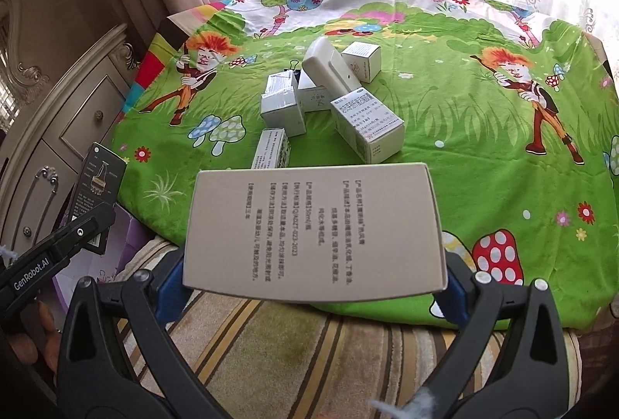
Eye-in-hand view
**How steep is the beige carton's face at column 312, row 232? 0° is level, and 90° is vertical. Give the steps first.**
Normal (right, down, forward): (-0.10, -0.32, -0.94)
Up: (-0.21, -0.41, -0.89)
Result: 9°

